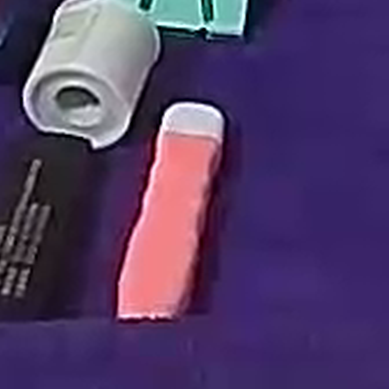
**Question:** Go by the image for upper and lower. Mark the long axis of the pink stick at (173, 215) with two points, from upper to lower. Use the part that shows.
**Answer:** (197, 103) and (149, 328)

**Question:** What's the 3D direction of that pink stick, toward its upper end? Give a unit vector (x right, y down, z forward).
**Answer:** (0.14, -0.72, 0.68)

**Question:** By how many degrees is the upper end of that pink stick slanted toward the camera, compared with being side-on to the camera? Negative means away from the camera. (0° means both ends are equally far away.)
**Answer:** -42

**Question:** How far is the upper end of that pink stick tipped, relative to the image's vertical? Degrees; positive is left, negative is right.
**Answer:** -12

